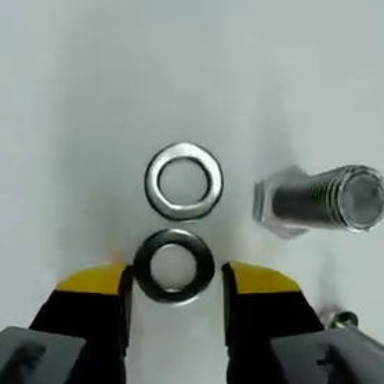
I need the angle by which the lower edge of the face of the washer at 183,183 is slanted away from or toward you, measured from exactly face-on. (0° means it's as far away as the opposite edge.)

5 degrees toward me

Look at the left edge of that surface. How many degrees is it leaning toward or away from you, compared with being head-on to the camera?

0 degrees

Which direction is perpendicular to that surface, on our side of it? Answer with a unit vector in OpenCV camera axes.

[0.03, -0.05, -1.00]

